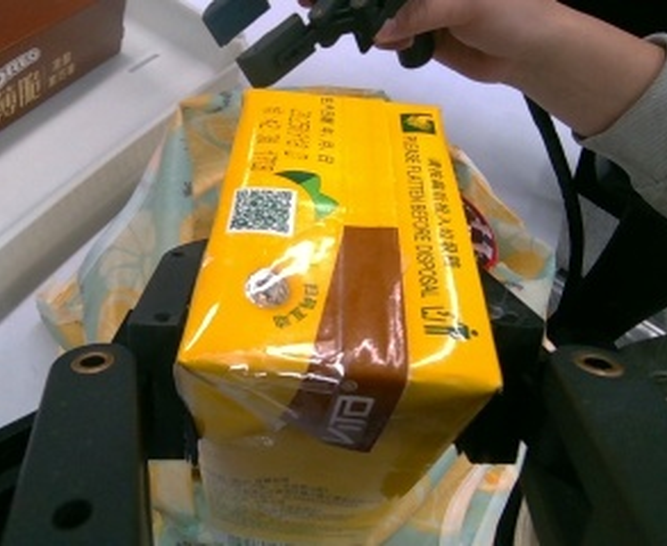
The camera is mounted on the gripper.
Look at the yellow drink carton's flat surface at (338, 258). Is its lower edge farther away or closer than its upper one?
Closer

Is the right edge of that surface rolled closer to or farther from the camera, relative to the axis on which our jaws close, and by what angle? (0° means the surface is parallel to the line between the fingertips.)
2 degrees farther

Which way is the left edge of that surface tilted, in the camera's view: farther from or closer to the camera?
Closer

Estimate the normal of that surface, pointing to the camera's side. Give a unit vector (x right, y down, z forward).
x=0.15, y=-0.60, z=-0.79

